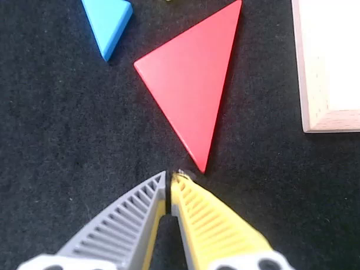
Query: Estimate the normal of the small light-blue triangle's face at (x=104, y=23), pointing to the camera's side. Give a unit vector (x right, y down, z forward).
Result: [-0.04, -0.06, -1.00]
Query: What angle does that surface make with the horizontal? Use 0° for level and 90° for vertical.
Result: 4°
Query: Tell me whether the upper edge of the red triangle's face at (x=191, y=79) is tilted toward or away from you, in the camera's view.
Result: away from me
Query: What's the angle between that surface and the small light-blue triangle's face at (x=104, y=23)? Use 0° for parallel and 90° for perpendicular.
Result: 4°
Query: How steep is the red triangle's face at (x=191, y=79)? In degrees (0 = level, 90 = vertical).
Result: 2°
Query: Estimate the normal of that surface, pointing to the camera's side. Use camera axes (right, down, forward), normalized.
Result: [-0.03, -0.13, -0.99]
